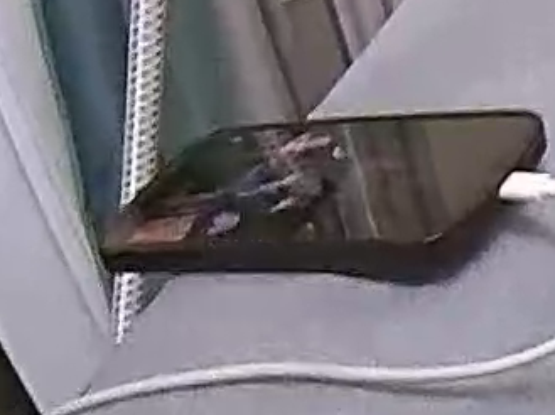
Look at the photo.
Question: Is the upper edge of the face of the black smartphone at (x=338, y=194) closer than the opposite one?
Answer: no

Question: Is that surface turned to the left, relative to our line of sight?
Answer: yes

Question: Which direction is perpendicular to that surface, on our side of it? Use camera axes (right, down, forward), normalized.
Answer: (-0.36, -0.83, -0.43)

